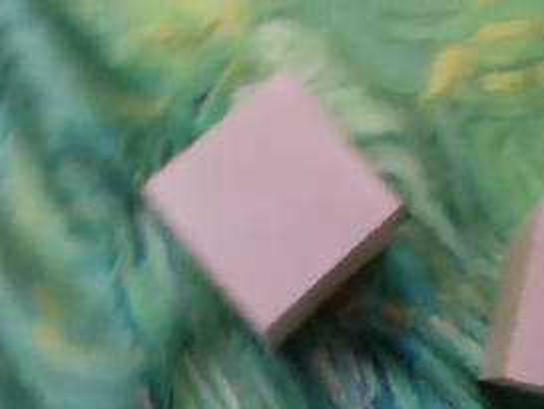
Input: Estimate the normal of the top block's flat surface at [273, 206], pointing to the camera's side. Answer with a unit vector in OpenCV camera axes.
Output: x=-0.05, y=-0.24, z=-0.97
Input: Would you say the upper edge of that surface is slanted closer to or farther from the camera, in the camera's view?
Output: Farther.
